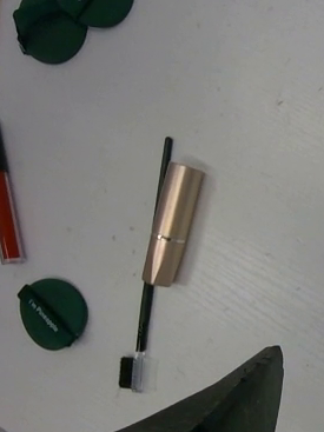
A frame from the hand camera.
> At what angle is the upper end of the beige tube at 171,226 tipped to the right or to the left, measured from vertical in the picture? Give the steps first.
Ends: upper 186,166; lower 157,285
Result: 14° right.
